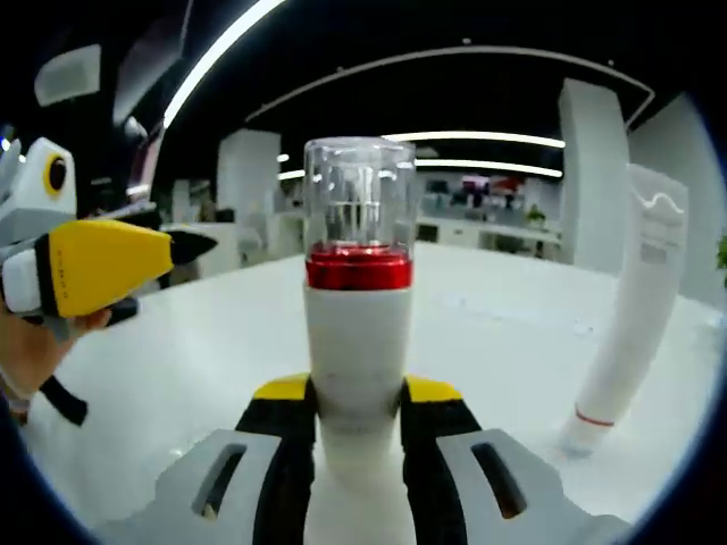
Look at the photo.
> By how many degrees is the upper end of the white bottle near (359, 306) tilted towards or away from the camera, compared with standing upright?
Away from the camera by 8°.
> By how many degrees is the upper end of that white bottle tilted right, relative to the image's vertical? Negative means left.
0
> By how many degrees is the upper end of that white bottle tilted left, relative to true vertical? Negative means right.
1
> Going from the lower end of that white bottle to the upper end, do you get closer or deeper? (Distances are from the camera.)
Closer.
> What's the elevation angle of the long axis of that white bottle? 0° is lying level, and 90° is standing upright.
82°.
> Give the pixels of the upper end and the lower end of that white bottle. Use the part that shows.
(360, 138) and (357, 473)
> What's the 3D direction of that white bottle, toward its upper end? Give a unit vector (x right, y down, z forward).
x=0.01, y=-0.99, z=-0.16
